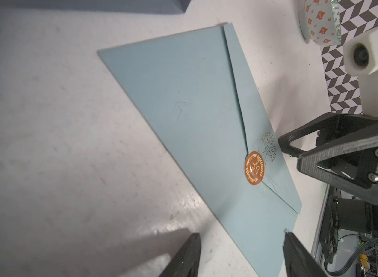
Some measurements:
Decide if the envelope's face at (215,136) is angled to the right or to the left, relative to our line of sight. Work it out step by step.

Normal (right, down, forward): (0.51, -0.10, -0.86)
Result: Right.

